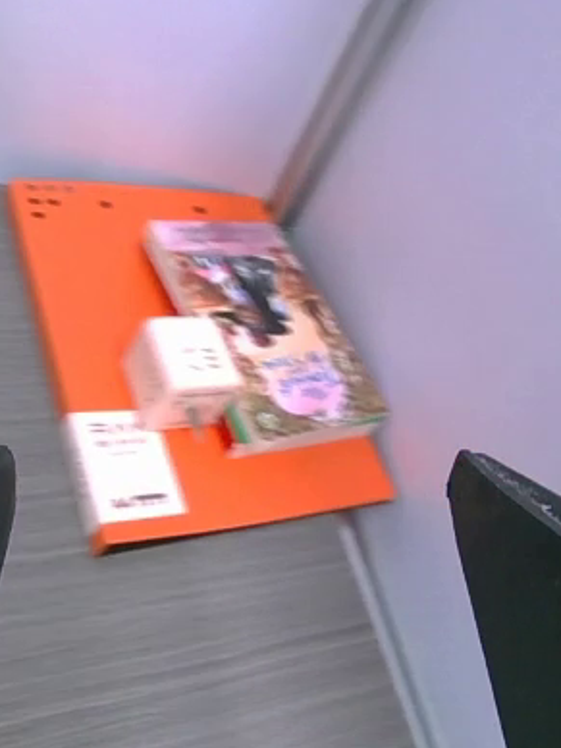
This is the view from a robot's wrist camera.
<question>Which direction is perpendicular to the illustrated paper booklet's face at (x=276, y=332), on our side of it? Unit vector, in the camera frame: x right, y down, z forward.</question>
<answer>[0.49, -0.56, -0.67]</answer>
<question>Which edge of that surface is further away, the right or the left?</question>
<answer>Right.</answer>
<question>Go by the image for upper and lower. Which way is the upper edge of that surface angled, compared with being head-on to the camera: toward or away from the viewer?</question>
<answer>Away.</answer>
